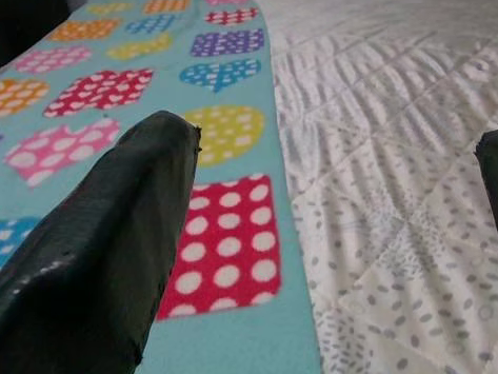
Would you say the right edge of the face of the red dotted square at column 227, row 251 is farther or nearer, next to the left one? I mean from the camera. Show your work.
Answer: Normal (right, down, forward): (-0.15, -0.78, -0.61)
Result: nearer
